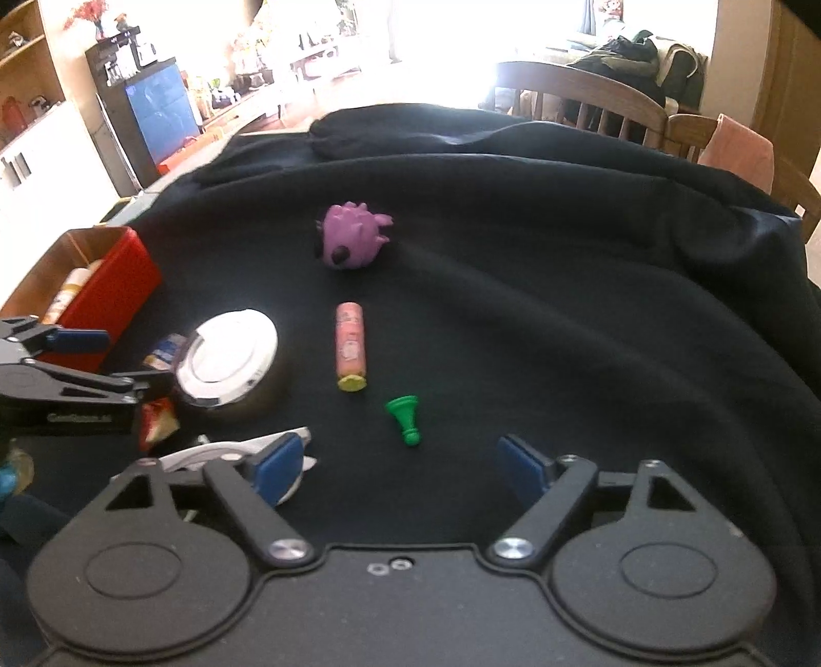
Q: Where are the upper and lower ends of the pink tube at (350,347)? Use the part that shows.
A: (348,302) and (353,392)
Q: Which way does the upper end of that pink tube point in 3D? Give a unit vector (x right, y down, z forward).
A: (-0.13, -0.80, 0.59)
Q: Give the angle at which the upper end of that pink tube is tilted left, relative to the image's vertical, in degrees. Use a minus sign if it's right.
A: 3
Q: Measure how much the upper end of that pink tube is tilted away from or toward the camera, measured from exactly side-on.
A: 35 degrees away from the camera
